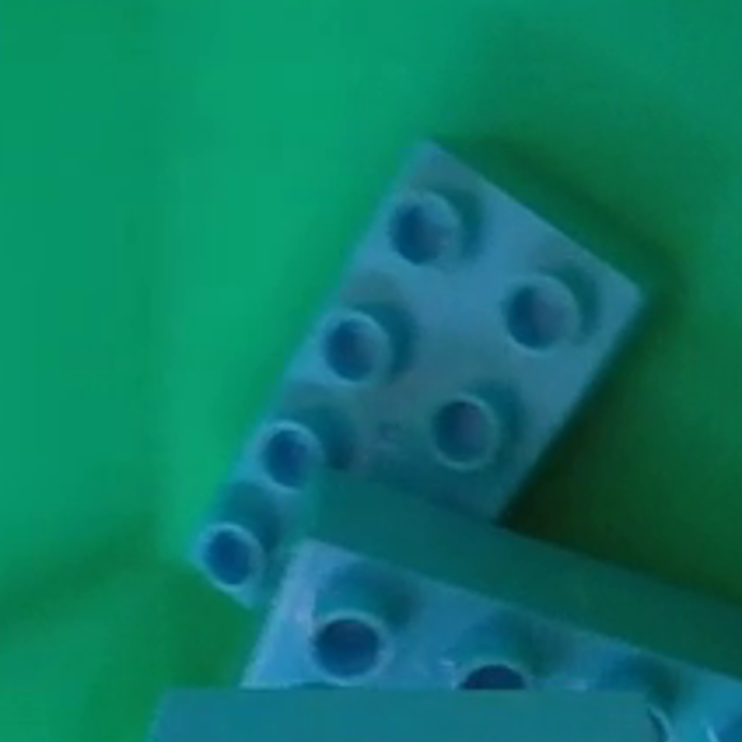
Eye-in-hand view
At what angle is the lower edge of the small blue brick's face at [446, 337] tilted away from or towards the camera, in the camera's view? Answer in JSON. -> {"direction": "away", "degrees": 7}
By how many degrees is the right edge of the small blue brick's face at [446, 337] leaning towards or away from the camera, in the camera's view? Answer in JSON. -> {"direction": "towards", "degrees": 11}
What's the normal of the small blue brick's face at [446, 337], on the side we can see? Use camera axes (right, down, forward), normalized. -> [-0.24, 0.15, -0.96]
